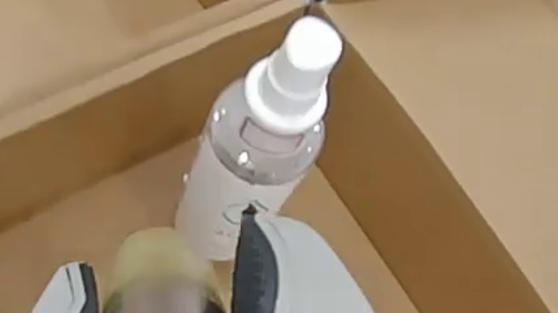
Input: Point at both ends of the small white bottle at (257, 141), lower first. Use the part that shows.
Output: (189, 249) and (331, 24)
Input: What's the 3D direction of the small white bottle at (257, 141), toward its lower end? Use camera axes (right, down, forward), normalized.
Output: x=-0.38, y=0.54, z=0.75
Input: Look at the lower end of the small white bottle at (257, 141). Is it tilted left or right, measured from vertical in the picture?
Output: left
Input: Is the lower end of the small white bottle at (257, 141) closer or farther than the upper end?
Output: farther
